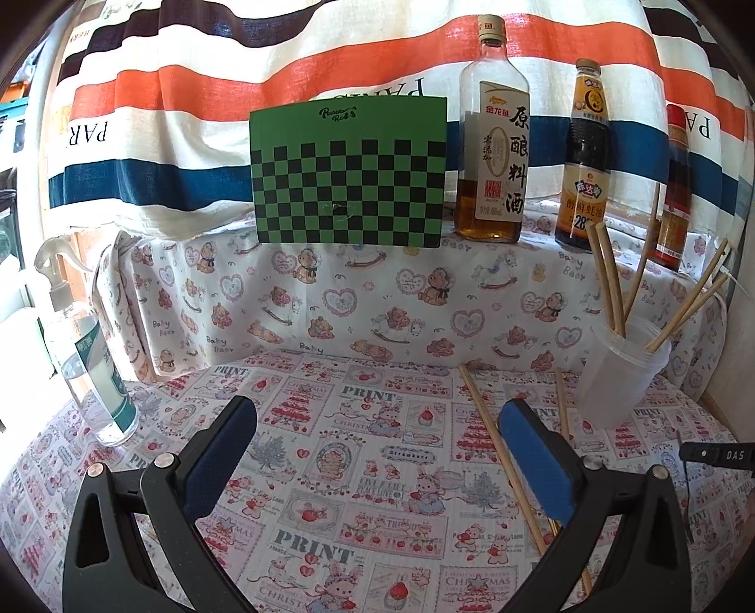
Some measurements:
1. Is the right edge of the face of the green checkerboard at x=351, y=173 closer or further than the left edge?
closer
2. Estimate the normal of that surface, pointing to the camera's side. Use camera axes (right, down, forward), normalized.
x=-0.14, y=0.49, z=-0.86
